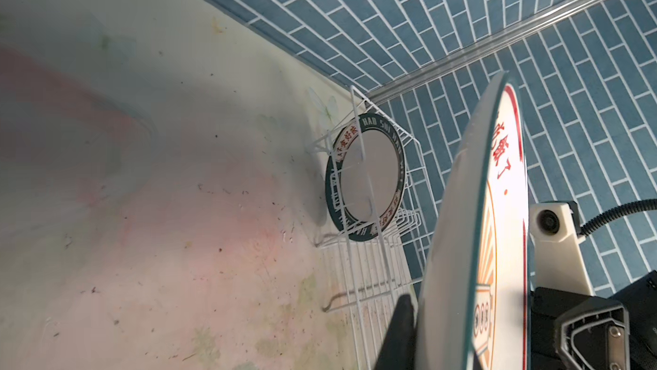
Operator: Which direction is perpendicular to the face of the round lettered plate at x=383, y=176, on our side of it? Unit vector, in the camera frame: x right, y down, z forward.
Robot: (-0.80, -0.09, -0.60)
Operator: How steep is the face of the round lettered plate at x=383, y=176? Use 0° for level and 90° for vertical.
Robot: 71°.
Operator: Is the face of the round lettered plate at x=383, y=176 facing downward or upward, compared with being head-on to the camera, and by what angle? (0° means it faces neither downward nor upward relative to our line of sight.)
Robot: Up by 7°.
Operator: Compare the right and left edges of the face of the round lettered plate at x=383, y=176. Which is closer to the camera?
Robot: Right.
